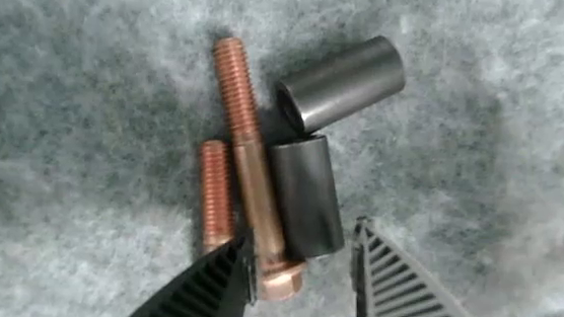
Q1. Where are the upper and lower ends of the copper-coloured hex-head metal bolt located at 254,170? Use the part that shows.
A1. 225,38 and 281,299

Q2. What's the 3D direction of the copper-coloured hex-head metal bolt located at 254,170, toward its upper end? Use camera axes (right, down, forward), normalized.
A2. (-0.21, -0.98, -0.02)

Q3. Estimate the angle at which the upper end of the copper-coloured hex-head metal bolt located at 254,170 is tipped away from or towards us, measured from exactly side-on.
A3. towards us by 2°

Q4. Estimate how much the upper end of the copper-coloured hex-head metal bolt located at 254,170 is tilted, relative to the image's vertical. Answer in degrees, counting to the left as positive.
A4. 12

